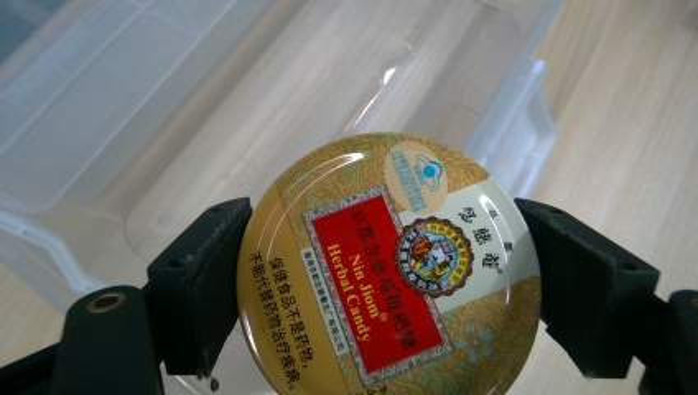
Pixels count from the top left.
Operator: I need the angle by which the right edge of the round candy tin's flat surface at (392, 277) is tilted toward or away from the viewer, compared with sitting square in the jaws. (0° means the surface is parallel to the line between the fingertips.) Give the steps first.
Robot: Normal (right, down, forward): x=-0.02, y=-0.21, z=-0.98
Line between the fingertips: x=1.00, y=0.00, z=0.00
Result: Toward the viewer by 1°
